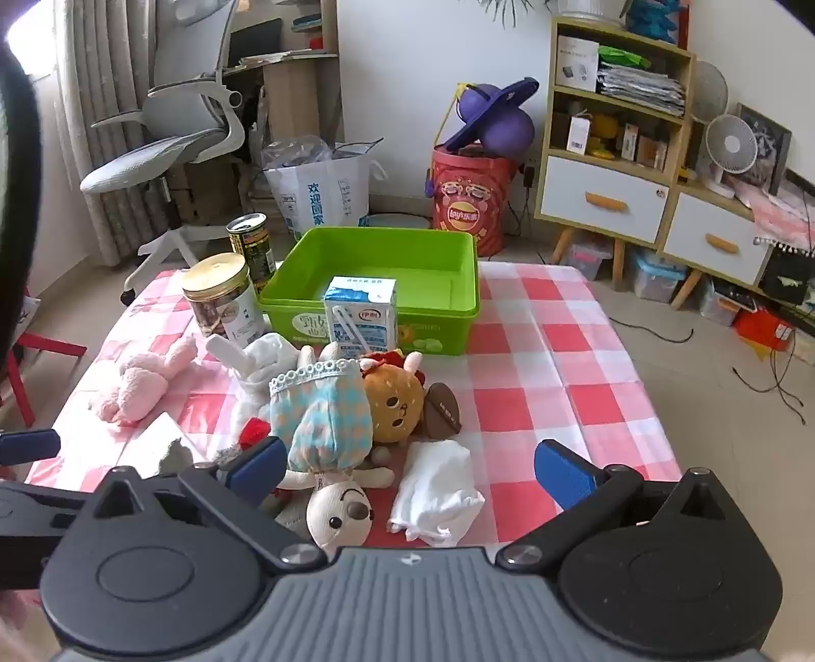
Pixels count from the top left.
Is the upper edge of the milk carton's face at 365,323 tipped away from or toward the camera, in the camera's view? toward the camera
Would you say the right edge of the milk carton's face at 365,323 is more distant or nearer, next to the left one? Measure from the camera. nearer
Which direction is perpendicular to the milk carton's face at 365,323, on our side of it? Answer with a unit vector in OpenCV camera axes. [-0.08, 0.63, -0.78]
